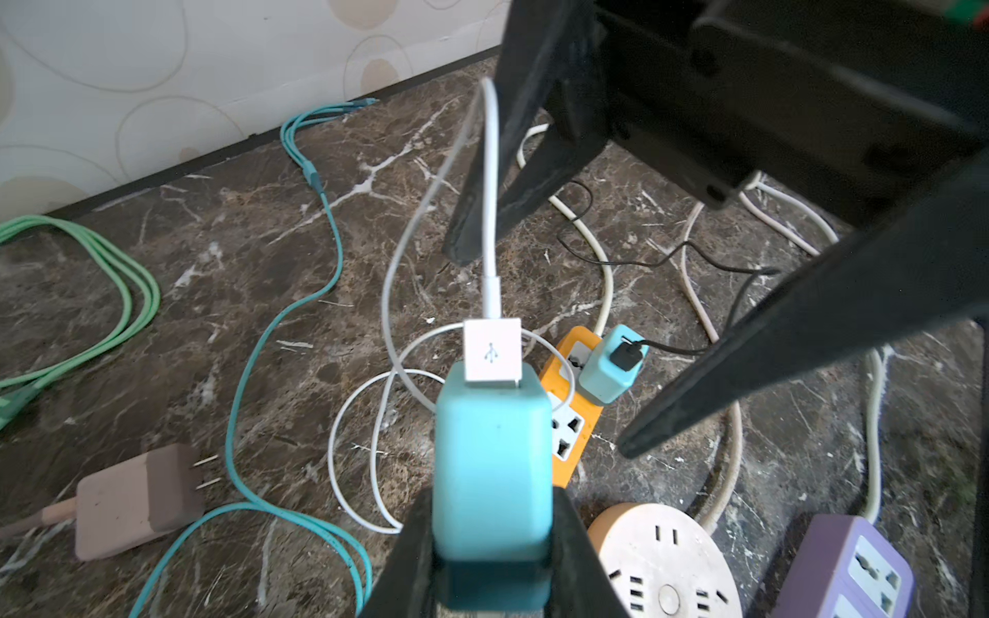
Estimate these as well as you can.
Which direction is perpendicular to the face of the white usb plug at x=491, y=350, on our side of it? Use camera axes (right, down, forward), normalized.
[0.06, 0.01, -1.00]
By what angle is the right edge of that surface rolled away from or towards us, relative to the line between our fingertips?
Away from us by 2°
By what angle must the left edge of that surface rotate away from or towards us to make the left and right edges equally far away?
Turn it away from us by 3°
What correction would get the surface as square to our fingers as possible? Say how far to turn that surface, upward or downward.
Turn it downward by 26°
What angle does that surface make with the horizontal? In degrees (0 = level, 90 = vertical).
30°
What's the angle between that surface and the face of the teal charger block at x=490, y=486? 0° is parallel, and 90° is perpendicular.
2°
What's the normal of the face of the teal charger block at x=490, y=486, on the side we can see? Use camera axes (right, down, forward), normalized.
[0.05, 0.03, -1.00]
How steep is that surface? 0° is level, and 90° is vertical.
31°
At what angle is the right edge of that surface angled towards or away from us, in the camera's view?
Away from us by 2°
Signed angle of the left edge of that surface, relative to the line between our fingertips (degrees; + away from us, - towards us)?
-1
